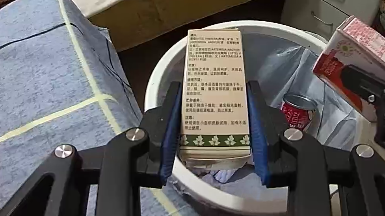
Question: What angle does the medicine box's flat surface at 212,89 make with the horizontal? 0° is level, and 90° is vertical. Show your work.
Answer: Normal (right, down, forward): x=-0.05, y=-0.42, z=-0.91
Up: x=0.01, y=-0.55, z=-0.84
Result: 9 degrees

